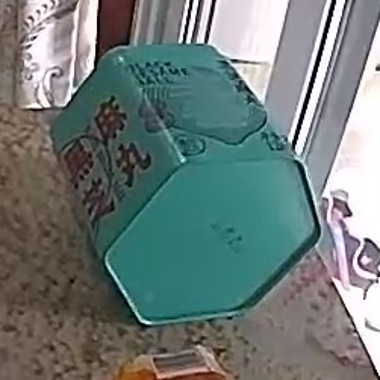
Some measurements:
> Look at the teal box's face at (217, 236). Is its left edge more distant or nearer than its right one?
Nearer
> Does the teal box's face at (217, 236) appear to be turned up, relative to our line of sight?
No
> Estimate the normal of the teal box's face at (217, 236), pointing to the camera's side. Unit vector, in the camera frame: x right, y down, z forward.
[0.39, 0.64, -0.67]
